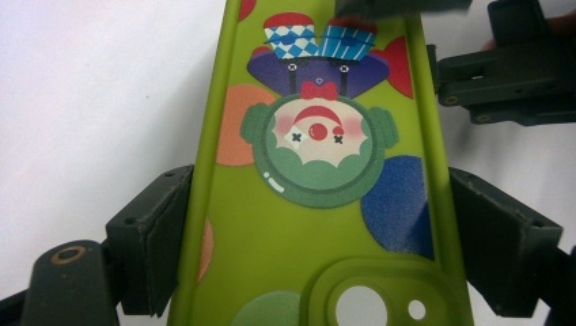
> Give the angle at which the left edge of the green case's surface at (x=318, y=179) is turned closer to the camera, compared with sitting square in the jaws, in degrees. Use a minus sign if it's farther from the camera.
-1
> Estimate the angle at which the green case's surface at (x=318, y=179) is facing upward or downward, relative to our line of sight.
16° up
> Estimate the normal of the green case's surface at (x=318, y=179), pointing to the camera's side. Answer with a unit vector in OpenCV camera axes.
x=-0.02, y=-0.34, z=-0.94
